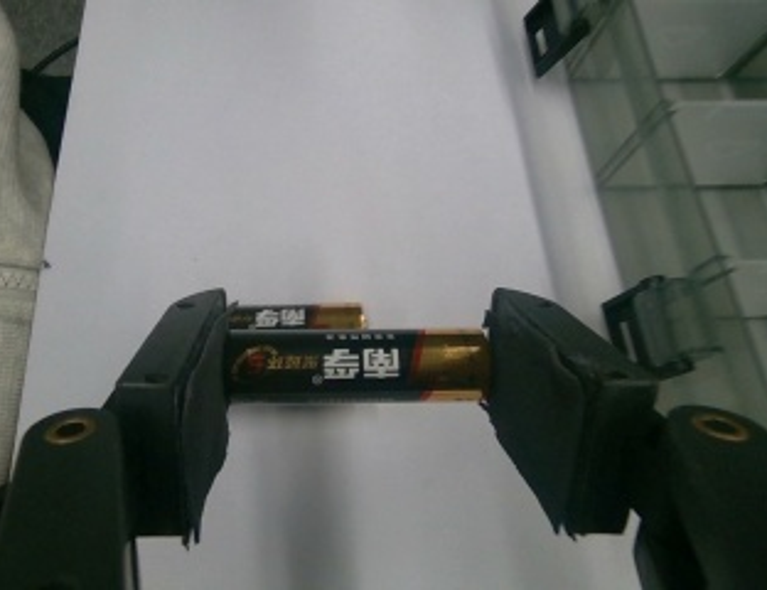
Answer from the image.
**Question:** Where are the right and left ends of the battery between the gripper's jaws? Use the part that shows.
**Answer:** 488,367 and 224,366

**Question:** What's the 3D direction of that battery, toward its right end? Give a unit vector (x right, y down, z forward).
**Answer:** x=0.99, y=0.00, z=0.13

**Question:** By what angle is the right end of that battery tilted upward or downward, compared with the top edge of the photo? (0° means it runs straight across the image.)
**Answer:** 0°.

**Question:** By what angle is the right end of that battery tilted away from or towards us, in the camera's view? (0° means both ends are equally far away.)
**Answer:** Away by 4°.

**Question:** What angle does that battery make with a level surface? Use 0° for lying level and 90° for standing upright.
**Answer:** 2°.

